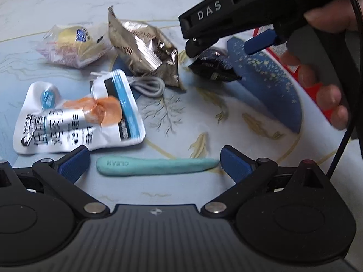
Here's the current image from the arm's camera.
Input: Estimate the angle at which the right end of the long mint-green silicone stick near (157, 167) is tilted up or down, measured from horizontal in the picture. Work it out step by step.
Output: Ends: right (219, 163); left (96, 166)
Result: 1 deg up.
